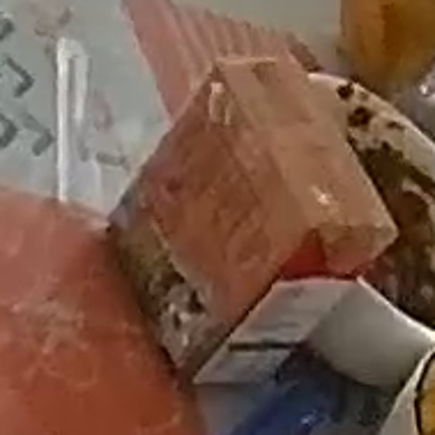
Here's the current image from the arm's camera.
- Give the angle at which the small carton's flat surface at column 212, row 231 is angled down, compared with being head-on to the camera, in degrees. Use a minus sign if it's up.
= 3
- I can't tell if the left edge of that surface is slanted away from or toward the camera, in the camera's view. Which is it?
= Away.
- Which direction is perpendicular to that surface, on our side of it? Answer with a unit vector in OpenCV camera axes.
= x=-0.71, y=0.04, z=-0.70
